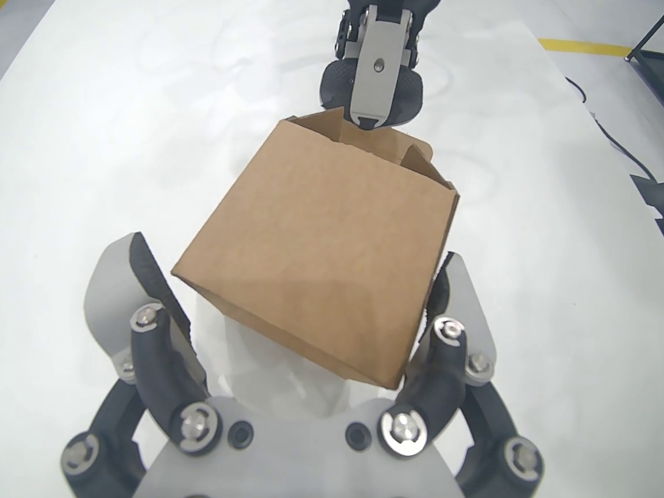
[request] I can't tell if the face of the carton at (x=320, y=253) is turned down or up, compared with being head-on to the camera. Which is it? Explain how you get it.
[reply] Normal (right, down, forward): [0.17, -0.36, -0.92]
Result: up
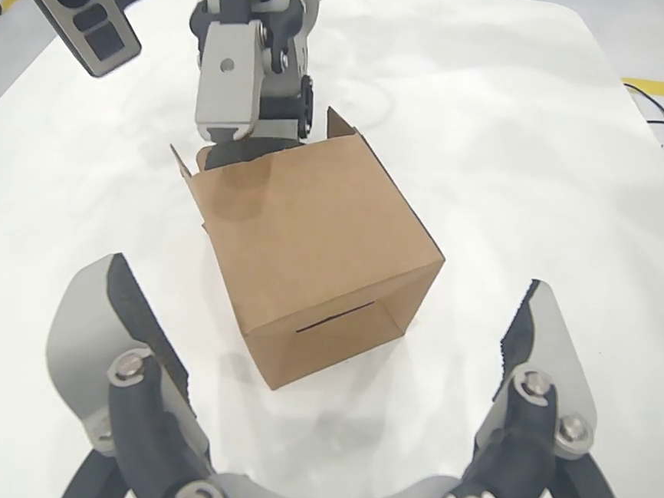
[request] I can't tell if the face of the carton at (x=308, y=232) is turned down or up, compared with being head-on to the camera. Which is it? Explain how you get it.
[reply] Normal (right, down, forward): [0.03, -0.55, -0.83]
Result: up
